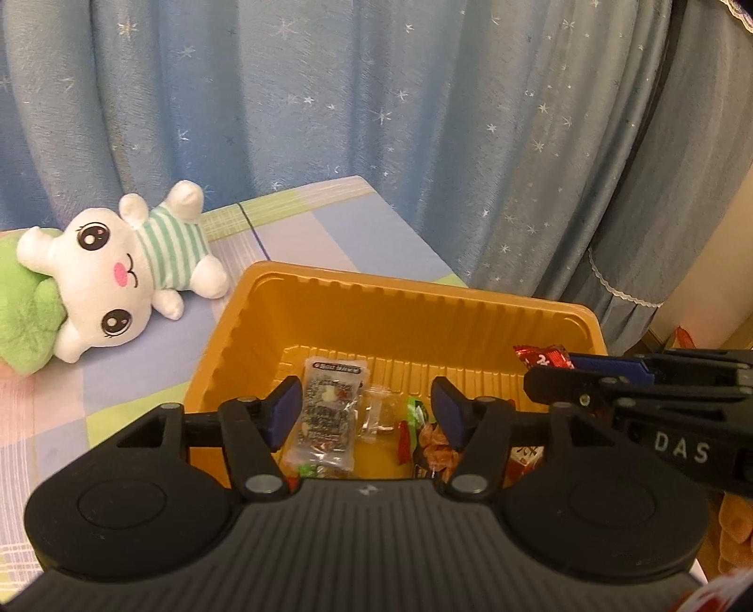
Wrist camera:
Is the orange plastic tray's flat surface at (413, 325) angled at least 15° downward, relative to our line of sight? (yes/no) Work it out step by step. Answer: Normal (right, down, forward): x=-0.11, y=0.57, z=-0.82
Result: Yes.
